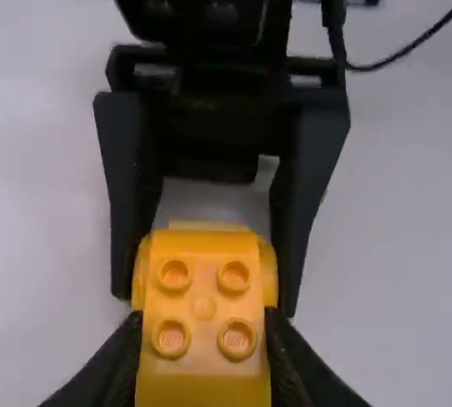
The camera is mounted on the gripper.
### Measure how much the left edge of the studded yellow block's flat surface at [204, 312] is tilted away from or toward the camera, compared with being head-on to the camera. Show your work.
Normal (right, down, forward): (0.07, -0.56, -0.83)
Result: Toward by 1 degree

